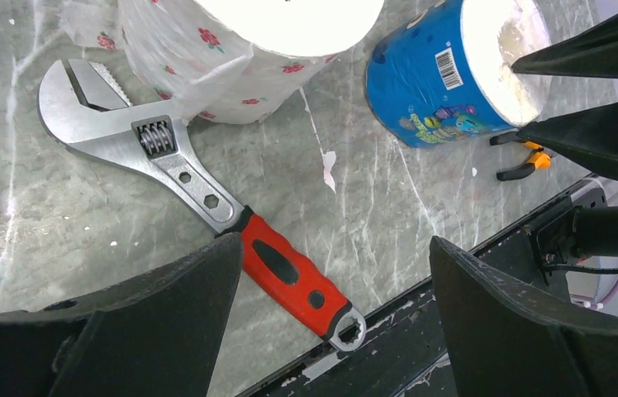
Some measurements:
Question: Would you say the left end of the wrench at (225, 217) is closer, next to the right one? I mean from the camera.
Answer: Yes.

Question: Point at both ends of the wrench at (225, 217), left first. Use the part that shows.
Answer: (55, 62) and (362, 342)

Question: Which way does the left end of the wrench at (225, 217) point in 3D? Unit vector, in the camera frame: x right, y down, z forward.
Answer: x=-0.67, y=-0.70, z=-0.24

